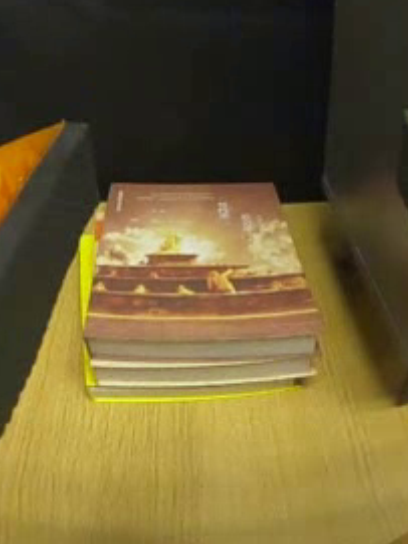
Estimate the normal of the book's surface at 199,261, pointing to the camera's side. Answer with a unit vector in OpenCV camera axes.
(0.03, -0.72, -0.69)

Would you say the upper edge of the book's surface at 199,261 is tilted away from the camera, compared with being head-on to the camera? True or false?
True

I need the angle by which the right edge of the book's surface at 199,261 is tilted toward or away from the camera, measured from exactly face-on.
2° away

